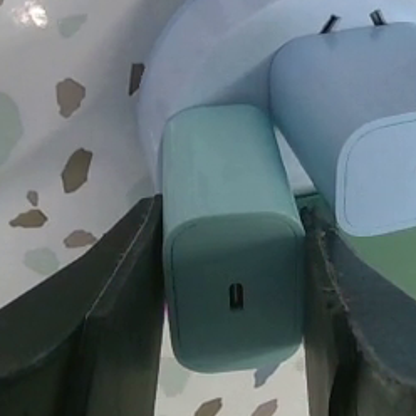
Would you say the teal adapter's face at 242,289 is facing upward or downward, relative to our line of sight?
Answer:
downward
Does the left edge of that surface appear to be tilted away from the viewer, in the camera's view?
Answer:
nope
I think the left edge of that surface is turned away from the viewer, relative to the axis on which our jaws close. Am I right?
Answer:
nope
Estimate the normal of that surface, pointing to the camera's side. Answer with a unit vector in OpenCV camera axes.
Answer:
[0.12, 0.50, -0.86]
